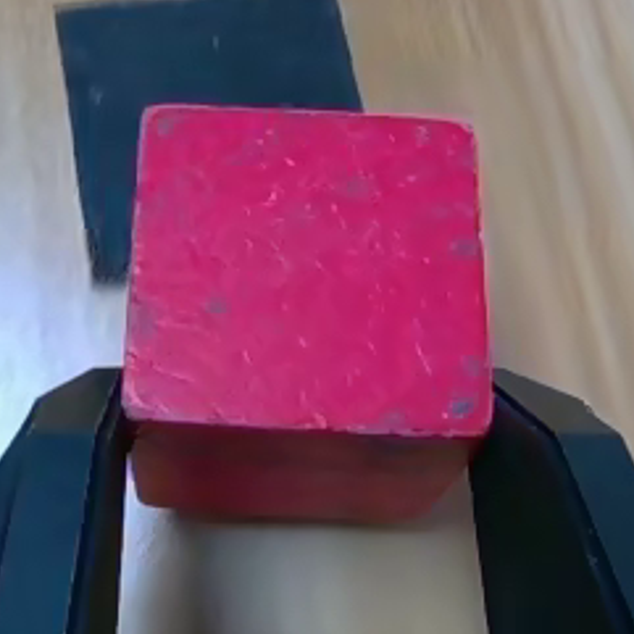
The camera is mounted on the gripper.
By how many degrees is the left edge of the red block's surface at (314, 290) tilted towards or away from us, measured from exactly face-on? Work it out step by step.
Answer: Normal (right, down, forward): (0.11, -0.40, -0.91)
Result: towards by 7 degrees
